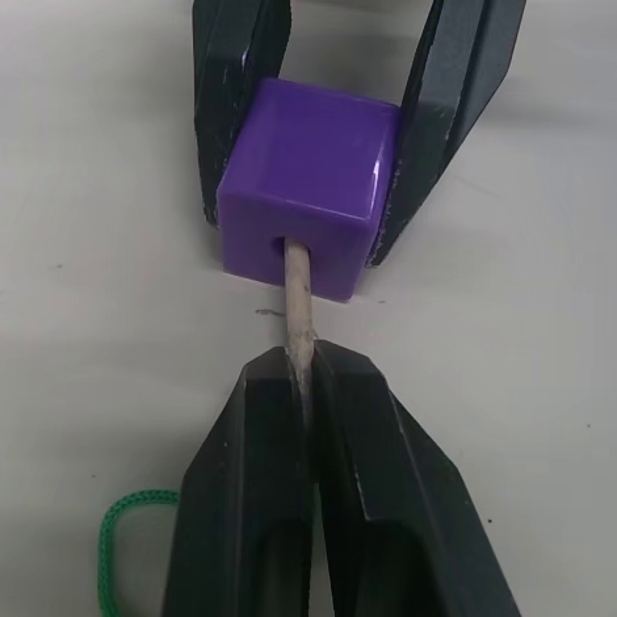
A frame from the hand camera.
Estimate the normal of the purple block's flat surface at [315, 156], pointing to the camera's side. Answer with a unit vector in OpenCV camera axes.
x=0.07, y=-0.39, z=-0.92

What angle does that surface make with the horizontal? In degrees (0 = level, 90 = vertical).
5°

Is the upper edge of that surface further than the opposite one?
yes

